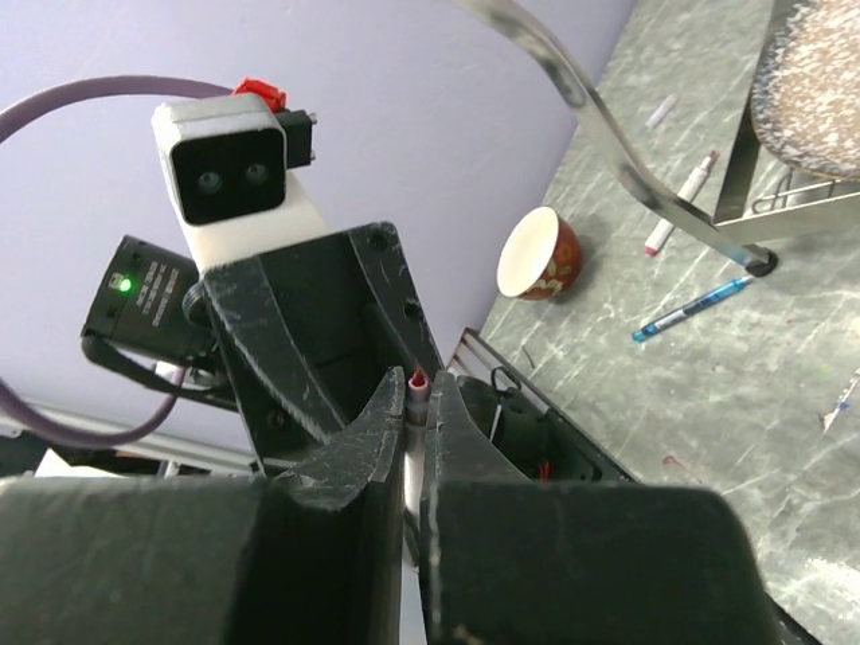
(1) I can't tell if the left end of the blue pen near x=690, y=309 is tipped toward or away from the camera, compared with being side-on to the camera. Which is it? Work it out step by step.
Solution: Ends: left x=633, y=338; right x=752, y=277
Axis, right to left (right, down, forward): (-0.48, 0.41, 0.78)
Result: Away from the camera.
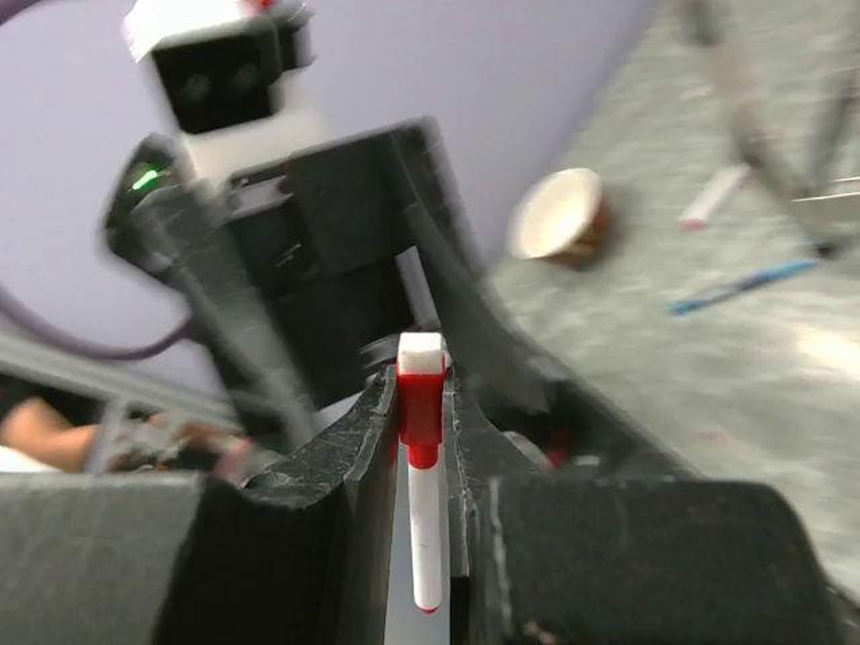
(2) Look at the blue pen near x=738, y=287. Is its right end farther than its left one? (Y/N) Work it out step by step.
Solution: Ends: right x=816, y=259; left x=669, y=312
Axis, left to right (right, down, forward): (0.58, -0.31, -0.75)
Result: N
